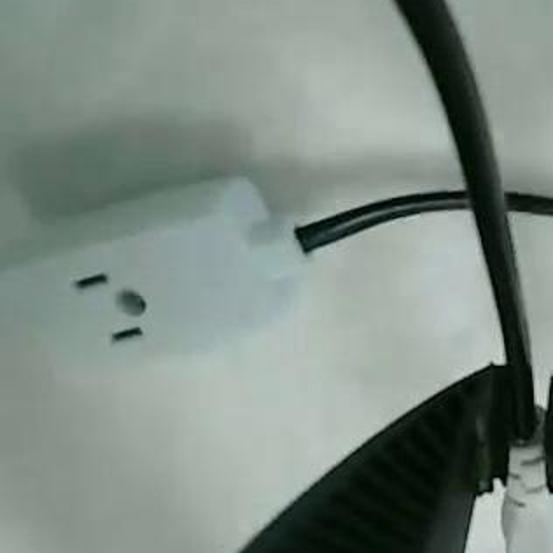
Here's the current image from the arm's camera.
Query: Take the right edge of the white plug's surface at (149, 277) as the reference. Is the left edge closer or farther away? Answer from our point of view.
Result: Farther away
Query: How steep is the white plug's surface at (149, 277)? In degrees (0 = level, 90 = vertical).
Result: 3°
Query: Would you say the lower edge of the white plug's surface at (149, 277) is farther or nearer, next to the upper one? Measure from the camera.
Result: Farther
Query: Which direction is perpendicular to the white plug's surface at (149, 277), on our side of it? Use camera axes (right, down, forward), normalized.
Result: [-0.32, 0.41, -0.85]
